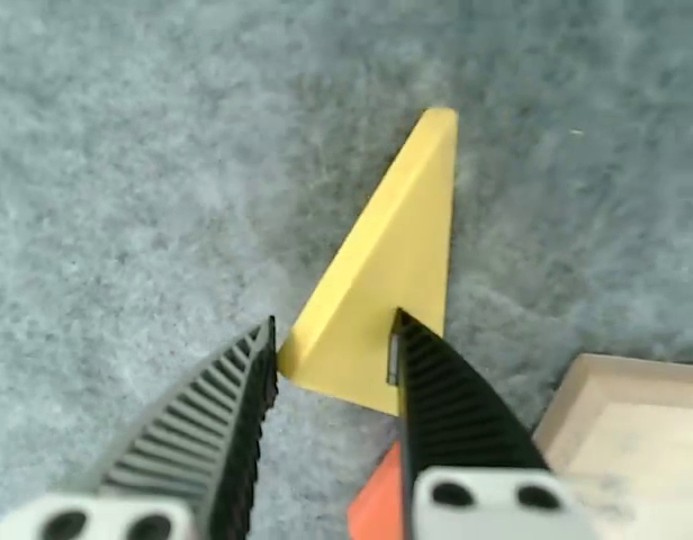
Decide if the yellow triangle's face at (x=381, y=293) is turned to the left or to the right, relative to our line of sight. To the right
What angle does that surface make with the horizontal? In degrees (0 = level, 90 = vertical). 28°
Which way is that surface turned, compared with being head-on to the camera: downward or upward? Downward
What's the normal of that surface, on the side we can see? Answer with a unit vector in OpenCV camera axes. (0.51, 0.39, -0.77)
